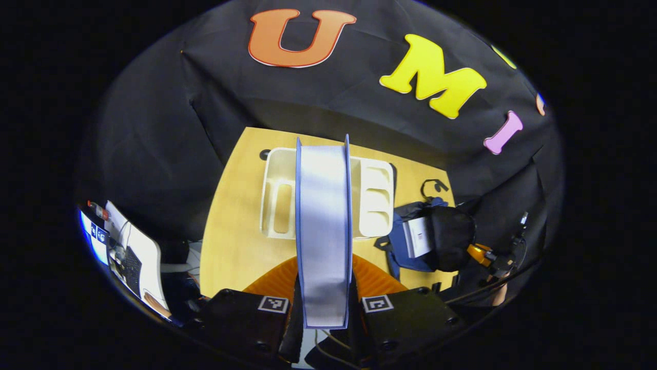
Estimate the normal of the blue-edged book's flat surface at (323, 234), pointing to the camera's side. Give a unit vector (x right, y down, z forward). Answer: [0.02, -0.22, -0.98]
